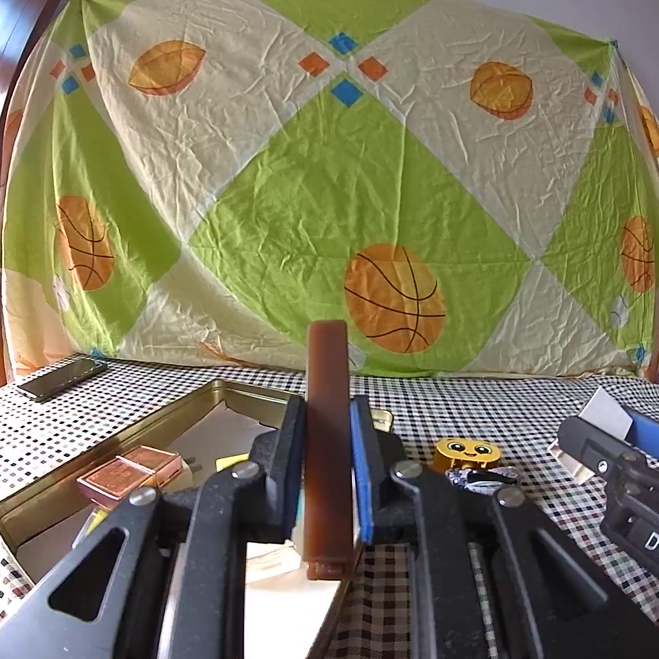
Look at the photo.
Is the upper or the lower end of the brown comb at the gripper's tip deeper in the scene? The upper end
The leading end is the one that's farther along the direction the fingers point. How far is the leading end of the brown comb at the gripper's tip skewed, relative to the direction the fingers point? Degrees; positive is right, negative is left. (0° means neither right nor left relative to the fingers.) 0
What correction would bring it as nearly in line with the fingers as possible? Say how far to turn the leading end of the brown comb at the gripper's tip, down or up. Turn it down by 36 degrees
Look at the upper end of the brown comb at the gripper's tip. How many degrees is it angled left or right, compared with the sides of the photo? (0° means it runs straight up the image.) 0 degrees
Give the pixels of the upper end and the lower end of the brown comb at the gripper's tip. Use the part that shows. column 328, row 320 and column 328, row 579
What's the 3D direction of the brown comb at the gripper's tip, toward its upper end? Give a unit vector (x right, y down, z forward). x=0.00, y=-0.79, z=0.61
